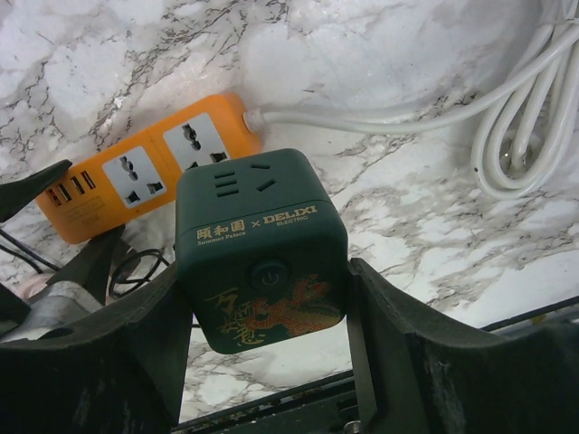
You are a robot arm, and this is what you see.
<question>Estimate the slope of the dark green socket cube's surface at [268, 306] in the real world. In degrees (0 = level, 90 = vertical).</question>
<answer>18°</answer>
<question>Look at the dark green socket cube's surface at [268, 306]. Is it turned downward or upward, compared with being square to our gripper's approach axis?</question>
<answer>up</answer>
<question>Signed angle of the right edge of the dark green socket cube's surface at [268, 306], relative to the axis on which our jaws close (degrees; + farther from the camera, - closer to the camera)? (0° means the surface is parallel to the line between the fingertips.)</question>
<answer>14</answer>
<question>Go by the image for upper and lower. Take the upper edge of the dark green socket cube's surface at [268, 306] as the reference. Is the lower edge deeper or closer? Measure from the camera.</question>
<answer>deeper</answer>
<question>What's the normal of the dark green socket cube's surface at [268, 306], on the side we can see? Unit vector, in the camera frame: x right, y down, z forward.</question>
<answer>[0.23, 0.56, -0.79]</answer>
